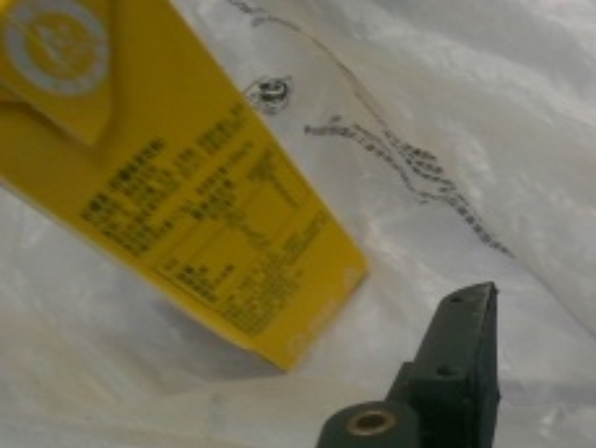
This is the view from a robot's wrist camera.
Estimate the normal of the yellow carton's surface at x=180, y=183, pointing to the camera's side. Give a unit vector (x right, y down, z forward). (0.62, 0.34, -0.71)
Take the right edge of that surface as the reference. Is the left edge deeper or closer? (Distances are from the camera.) Closer.
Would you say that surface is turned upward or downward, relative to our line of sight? Downward.
